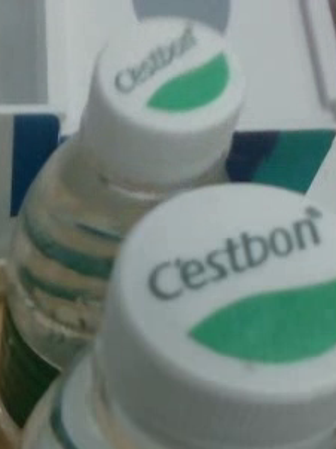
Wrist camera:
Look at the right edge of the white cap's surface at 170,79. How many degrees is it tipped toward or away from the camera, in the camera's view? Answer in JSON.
{"direction": "away", "degrees": 12}

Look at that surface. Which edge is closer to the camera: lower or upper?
Lower

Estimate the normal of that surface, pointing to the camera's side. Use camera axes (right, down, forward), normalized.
(0.17, -0.50, -0.85)

